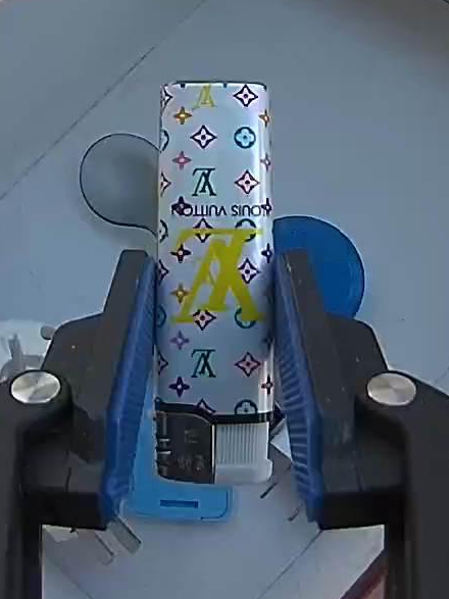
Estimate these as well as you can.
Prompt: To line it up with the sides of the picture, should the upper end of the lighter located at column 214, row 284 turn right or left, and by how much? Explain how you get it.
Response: Ends: upper column 218, row 82; lower column 210, row 483
Result: Turn it 1° left

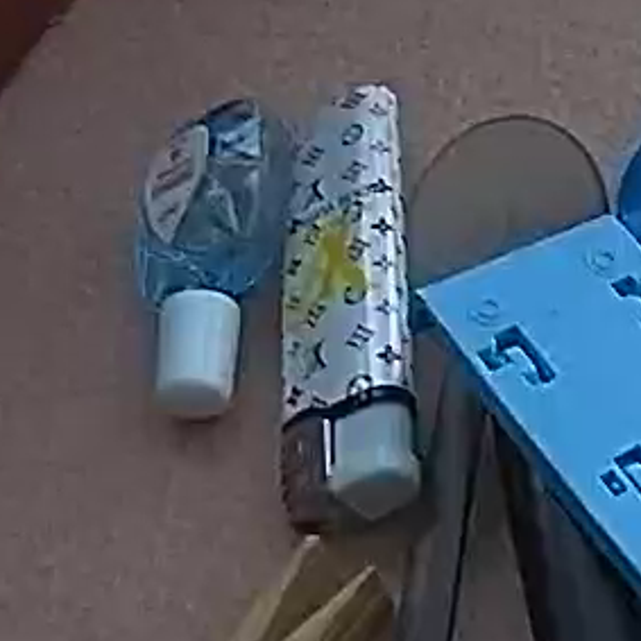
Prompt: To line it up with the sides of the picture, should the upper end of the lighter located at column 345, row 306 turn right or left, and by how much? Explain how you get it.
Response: Ends: upper column 352, row 84; lower column 347, row 528
Result: Turn it 1° left

